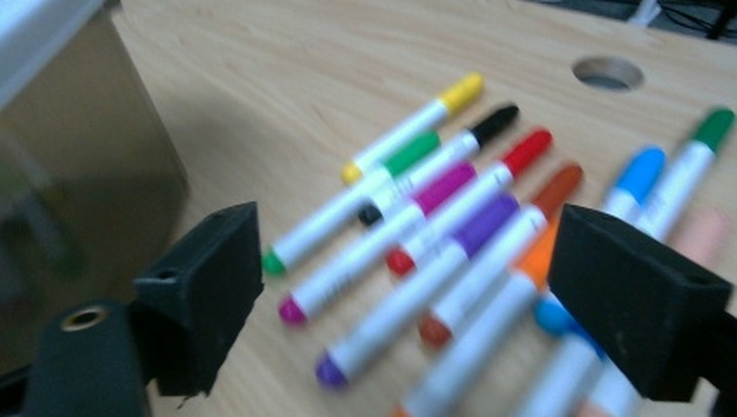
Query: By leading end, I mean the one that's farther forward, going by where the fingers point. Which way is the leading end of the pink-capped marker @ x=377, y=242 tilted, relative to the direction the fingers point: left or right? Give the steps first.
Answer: Ends: right x=470, y=164; left x=283, y=320
Axis, left to right (right, down, forward): (0.74, -0.58, 0.34)
Fingers: (-0.01, -0.30, 0.96)
Result: right
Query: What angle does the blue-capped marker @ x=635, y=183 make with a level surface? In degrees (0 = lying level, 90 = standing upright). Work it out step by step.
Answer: Ends: upper x=658, y=147; lower x=613, y=216
Axis, lower to upper (right, down, forward): (0.67, -0.62, 0.40)
Up: (-0.09, -0.63, -0.77)
Result: 1 deg
